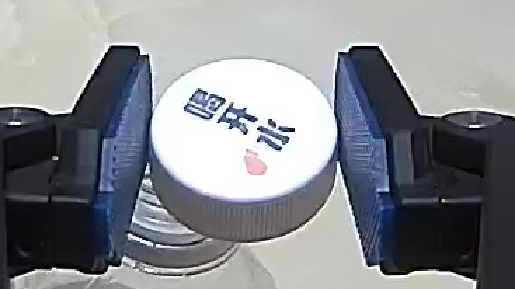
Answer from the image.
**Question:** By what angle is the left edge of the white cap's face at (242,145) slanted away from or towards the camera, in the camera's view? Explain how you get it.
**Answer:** Normal (right, down, forward): (0.09, -0.58, -0.81)
Result: 6° towards the camera

